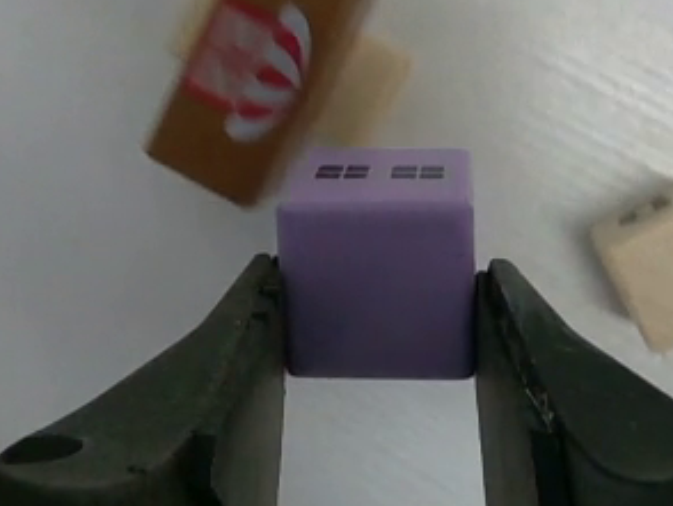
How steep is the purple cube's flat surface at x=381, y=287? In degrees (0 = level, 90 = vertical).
9°.
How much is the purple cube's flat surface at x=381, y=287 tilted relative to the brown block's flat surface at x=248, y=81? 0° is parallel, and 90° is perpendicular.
9°.
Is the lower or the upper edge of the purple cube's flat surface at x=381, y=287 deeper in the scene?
Lower.
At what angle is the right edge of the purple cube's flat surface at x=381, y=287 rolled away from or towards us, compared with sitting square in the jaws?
4° towards.
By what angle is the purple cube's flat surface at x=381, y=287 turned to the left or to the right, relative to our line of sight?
5° left.
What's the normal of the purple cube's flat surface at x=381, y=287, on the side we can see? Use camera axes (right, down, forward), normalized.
(-0.12, 0.34, -0.93)
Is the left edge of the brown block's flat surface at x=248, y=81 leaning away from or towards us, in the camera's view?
Away.
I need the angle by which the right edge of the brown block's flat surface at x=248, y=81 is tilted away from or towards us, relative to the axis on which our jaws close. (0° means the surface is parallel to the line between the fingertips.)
7° towards.
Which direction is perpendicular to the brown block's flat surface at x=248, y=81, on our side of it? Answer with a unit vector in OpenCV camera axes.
(-0.18, 0.20, -0.96)
